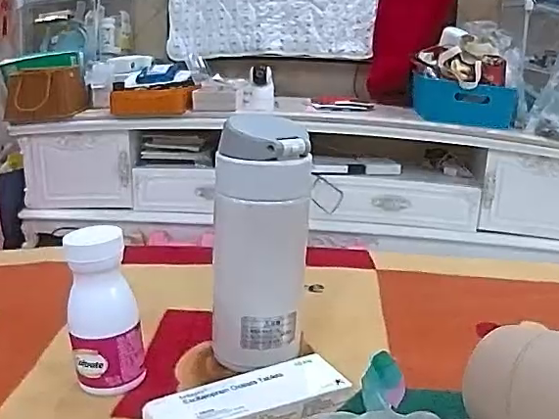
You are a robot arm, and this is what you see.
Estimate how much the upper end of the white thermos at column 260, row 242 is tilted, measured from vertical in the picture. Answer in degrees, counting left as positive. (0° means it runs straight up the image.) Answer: -4
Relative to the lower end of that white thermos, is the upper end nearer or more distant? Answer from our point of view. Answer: Nearer
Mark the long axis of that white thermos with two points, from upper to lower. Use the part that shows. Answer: column 271, row 112 and column 251, row 373
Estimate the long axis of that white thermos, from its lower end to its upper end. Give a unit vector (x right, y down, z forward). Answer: [0.08, -0.96, -0.27]
